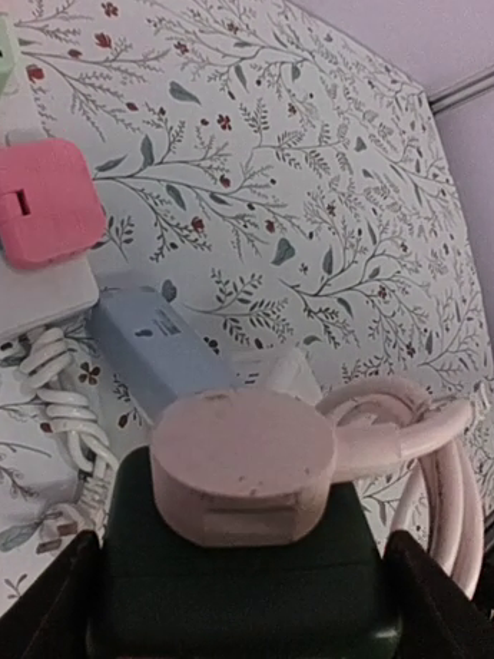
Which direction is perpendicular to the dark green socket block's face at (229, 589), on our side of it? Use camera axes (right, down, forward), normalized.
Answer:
x=0.05, y=-0.79, z=-0.61
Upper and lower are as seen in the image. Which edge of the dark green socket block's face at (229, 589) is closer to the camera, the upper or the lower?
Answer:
lower
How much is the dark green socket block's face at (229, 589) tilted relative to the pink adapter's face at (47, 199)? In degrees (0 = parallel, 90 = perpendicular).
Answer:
52 degrees
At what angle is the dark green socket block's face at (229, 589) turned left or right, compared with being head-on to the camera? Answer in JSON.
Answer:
{"direction": "right", "degrees": 1}
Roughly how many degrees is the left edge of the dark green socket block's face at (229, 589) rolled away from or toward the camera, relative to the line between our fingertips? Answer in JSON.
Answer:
{"direction": "toward", "degrees": 2}
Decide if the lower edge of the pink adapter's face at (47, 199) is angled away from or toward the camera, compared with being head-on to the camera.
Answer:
toward
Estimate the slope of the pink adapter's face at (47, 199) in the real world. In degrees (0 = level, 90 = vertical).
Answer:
7 degrees
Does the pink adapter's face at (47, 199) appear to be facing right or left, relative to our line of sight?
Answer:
right
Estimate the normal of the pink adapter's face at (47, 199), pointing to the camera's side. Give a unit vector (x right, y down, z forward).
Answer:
x=0.58, y=-0.11, z=-0.81
